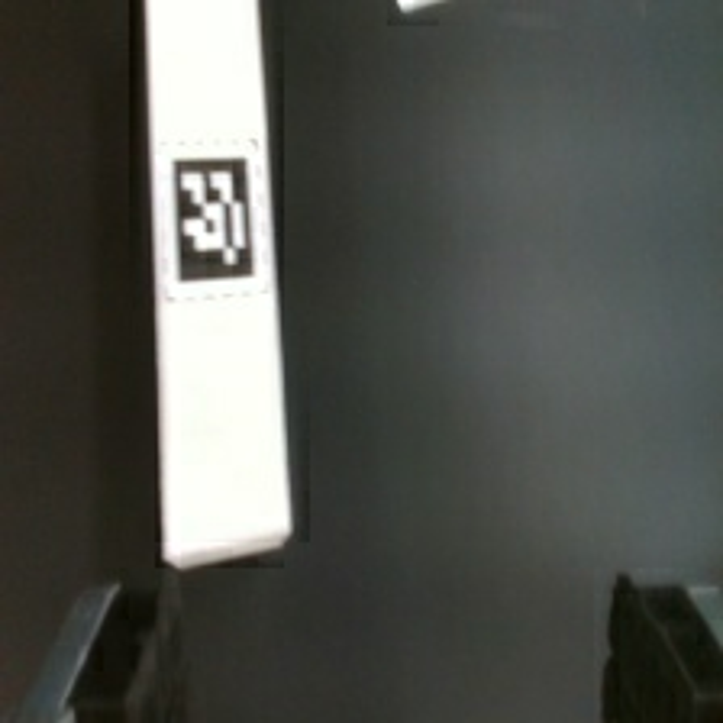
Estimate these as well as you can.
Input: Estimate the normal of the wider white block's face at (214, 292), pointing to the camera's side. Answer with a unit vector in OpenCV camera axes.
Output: (0.19, -0.26, -0.95)
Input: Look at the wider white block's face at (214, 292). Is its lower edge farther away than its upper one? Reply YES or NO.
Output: NO
